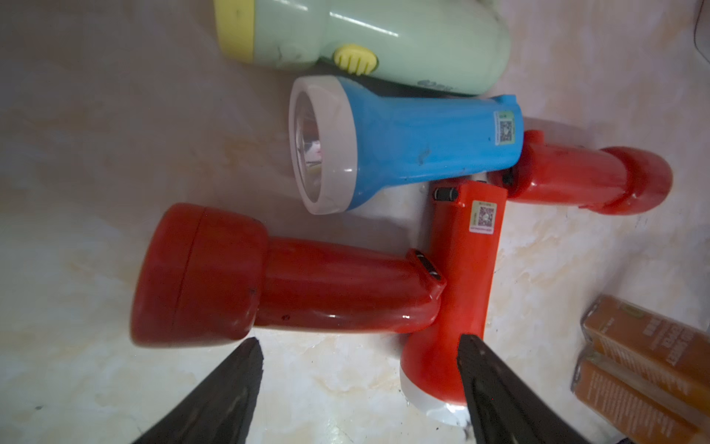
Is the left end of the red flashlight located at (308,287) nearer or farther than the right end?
nearer

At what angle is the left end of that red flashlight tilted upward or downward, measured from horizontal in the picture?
up by 4°

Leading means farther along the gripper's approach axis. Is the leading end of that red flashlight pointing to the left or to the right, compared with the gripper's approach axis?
right

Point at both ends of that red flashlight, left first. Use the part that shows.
(140,274) and (446,297)

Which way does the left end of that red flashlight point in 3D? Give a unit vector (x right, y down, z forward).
(-0.85, -0.19, -0.49)

